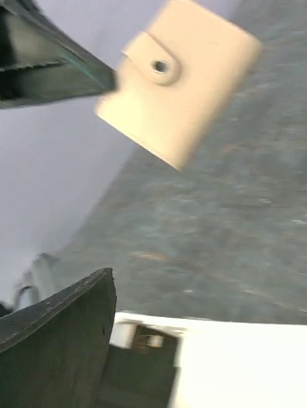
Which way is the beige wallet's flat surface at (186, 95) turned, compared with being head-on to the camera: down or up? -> Up.
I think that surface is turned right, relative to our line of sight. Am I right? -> No.
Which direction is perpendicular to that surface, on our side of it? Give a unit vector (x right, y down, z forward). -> (-0.25, -0.10, -0.96)
